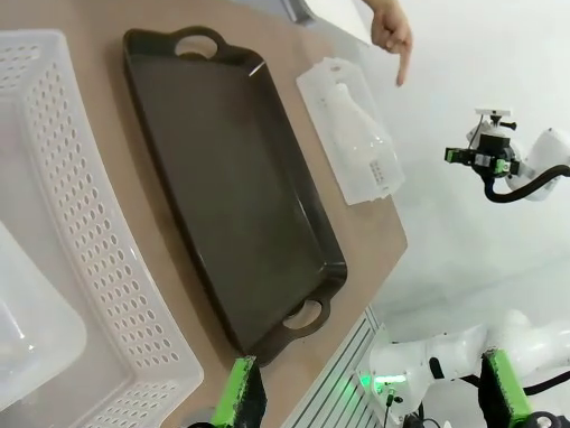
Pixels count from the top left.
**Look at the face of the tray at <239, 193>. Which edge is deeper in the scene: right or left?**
right

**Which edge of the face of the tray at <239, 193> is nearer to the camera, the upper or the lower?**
lower

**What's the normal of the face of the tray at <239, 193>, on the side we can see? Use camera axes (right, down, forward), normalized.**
x=0.79, y=-0.31, z=-0.53

